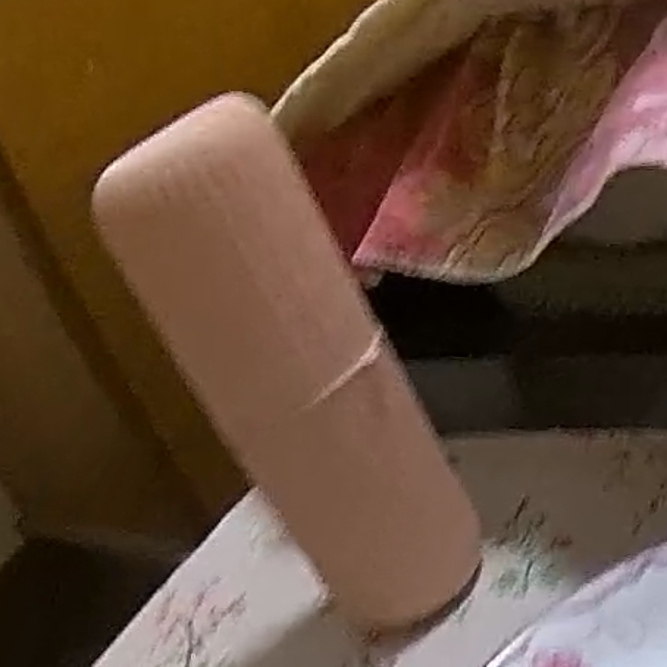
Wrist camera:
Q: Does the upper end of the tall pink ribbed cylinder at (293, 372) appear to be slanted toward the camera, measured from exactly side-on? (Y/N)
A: Y
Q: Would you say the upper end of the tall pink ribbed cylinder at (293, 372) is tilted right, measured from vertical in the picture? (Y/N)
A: N
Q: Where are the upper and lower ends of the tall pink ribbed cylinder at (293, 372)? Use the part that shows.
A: (165, 126) and (435, 618)
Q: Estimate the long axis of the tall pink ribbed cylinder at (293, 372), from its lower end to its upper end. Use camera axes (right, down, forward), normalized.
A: [-0.46, -0.83, -0.31]
